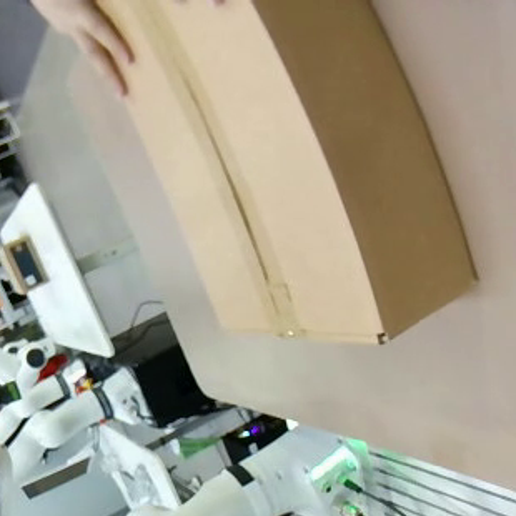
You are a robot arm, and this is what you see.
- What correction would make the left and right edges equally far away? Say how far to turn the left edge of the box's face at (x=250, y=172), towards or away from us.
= turn it towards us by 57°
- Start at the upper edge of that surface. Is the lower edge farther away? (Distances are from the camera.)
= yes
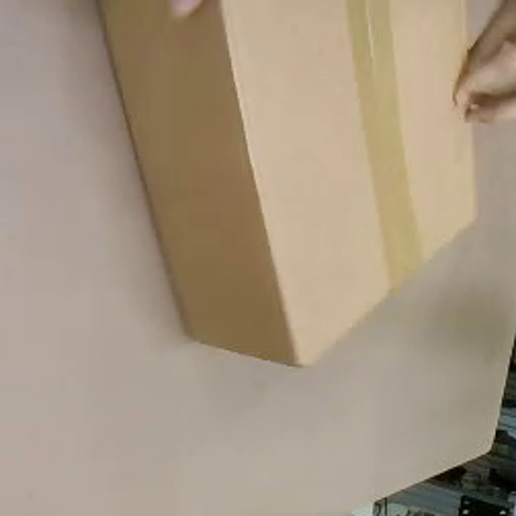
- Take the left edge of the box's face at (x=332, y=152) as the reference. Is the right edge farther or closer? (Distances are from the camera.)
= farther
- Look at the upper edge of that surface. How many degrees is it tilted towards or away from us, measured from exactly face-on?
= towards by 7°
